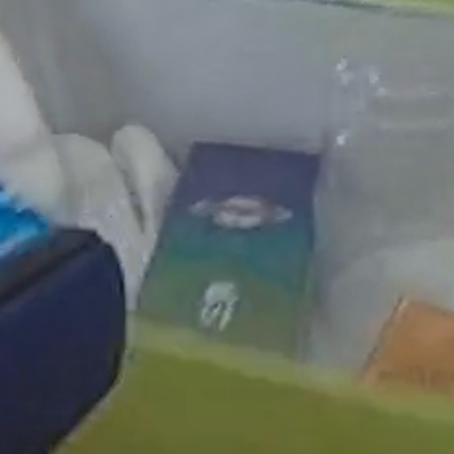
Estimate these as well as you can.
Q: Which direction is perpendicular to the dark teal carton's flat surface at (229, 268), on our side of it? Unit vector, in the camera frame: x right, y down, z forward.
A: [-0.06, -0.84, -0.54]
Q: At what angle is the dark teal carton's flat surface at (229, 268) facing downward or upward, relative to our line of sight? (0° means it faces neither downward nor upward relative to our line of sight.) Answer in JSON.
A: {"direction": "up", "degrees": 55}
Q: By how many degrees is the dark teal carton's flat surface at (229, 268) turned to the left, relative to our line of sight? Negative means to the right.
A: 6
